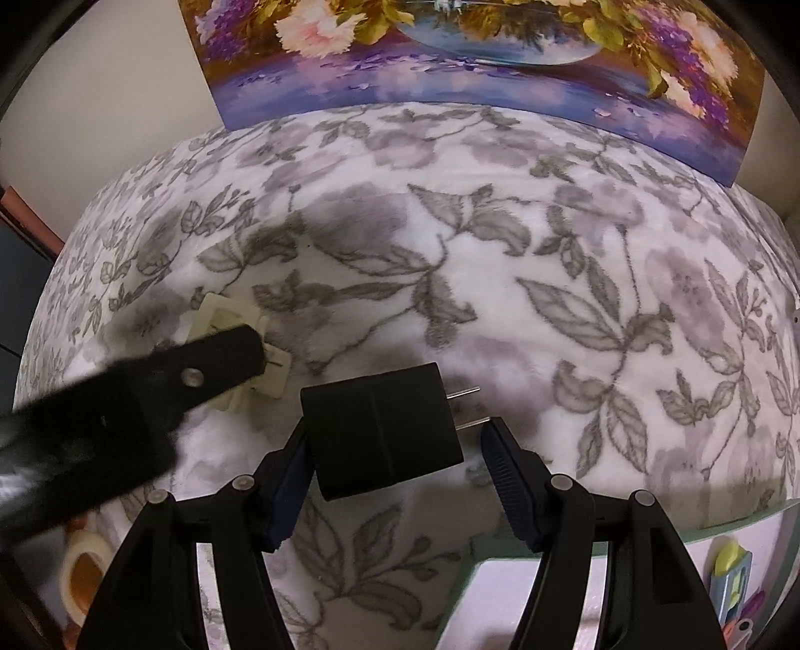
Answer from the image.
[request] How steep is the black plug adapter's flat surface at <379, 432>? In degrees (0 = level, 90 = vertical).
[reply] 11 degrees.
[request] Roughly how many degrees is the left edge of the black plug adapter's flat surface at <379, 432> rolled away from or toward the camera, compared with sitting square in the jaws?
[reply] Toward by 3 degrees.
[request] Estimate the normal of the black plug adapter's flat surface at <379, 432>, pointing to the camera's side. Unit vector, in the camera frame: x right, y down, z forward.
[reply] [0.05, -0.36, -0.93]
